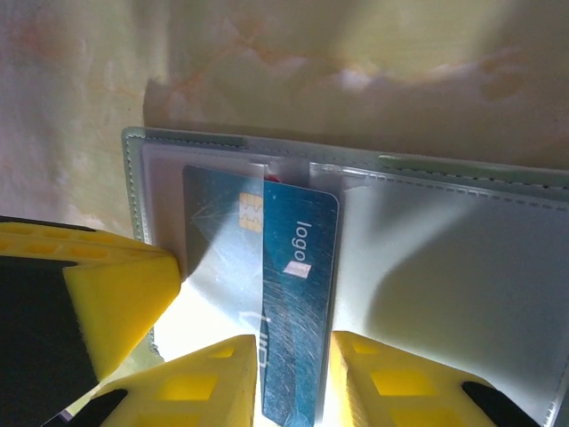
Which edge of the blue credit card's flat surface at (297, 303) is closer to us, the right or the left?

right

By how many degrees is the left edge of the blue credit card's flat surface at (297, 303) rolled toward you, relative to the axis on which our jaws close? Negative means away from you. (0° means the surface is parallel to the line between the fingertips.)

-27

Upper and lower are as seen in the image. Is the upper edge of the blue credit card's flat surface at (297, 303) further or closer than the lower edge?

closer

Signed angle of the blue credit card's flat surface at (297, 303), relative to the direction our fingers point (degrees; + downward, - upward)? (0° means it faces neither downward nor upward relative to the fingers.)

-7

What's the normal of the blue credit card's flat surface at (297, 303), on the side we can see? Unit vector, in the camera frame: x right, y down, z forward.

x=-0.46, y=0.28, z=-0.84

